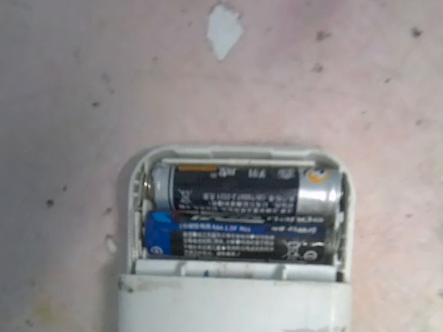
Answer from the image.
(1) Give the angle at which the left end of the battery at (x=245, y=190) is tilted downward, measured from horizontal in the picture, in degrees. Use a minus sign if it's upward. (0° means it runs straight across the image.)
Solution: -2
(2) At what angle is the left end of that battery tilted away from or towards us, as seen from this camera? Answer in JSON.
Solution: {"direction": "away", "degrees": 4}
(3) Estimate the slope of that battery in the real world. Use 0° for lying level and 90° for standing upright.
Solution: 2°
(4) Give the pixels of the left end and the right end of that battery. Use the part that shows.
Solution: (x=150, y=187) and (x=342, y=193)
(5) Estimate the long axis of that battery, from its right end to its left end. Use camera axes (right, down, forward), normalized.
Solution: x=-0.99, y=-0.02, z=0.12
